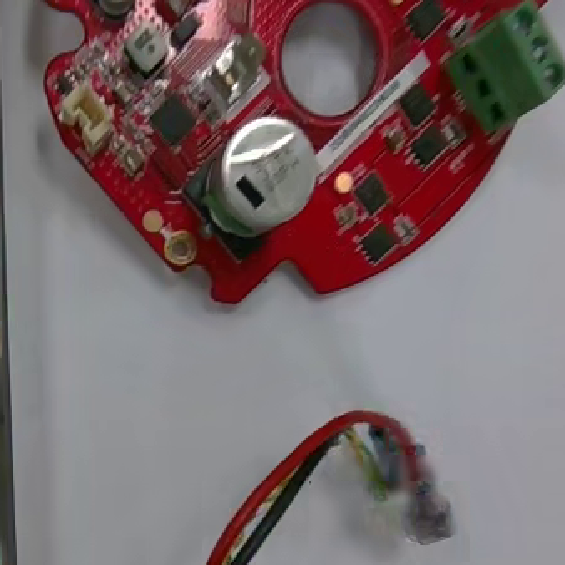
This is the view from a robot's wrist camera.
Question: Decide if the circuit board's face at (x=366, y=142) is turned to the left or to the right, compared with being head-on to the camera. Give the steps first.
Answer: Normal (right, down, forward): [0.34, 0.00, -0.94]
Result: to the right

